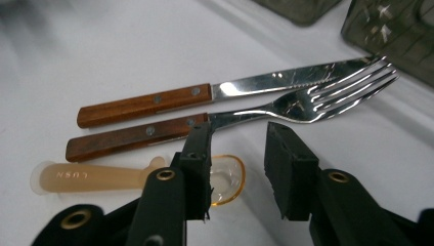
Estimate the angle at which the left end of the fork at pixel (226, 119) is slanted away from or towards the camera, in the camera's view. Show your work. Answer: Ends: left (64, 150); right (400, 86)
Axis, right to left (right, down, forward): x=-0.98, y=0.19, z=0.08
Result: away by 3°
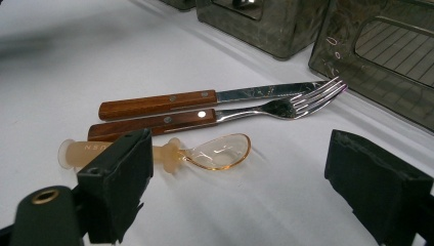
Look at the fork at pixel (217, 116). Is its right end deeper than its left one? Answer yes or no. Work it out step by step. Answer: Ends: right (348, 99); left (87, 132)
Axis, left to right (right, down, forward): x=0.99, y=-0.13, z=0.10
Result: yes
